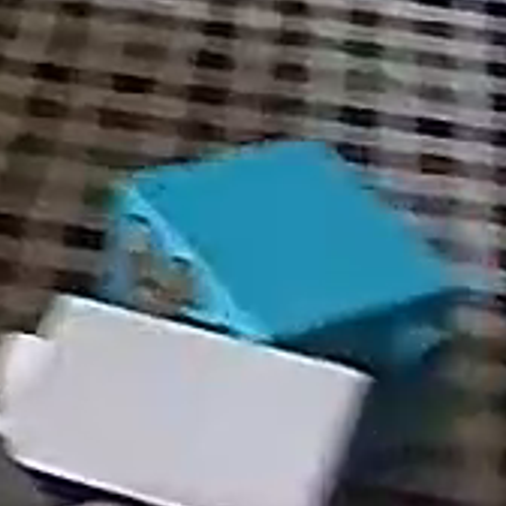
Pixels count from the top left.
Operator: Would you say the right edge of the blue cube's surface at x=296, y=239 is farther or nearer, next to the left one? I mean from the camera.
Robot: farther
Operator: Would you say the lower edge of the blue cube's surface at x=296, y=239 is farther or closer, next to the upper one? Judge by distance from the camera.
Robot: closer
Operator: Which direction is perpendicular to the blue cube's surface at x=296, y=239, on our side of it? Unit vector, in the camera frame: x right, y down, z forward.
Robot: x=0.12, y=-0.81, z=-0.57
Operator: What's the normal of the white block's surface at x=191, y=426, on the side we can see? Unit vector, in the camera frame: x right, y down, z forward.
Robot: x=0.11, y=-0.80, z=-0.59
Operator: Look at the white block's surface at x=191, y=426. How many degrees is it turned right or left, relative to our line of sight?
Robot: right by 9°
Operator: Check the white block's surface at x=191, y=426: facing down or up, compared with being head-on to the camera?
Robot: up
